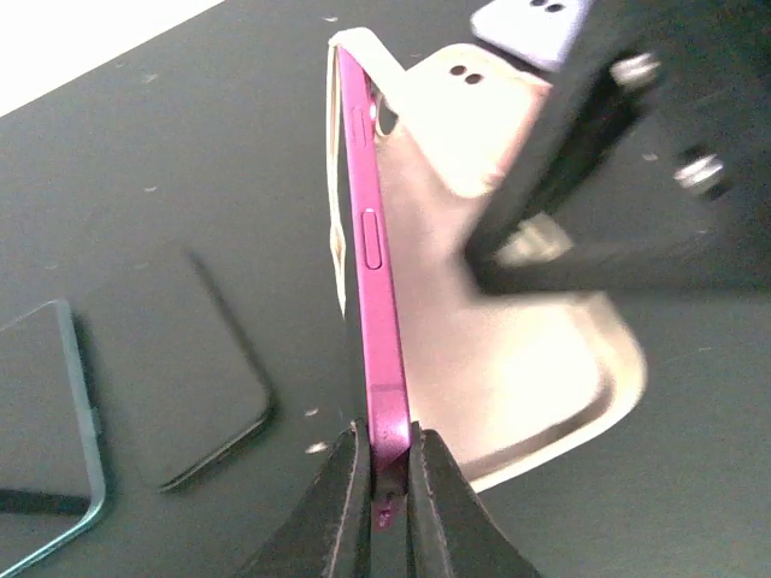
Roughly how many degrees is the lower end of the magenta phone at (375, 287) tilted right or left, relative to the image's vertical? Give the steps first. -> Ends: lower (399, 525); upper (351, 46)
Result: Right by 6 degrees.
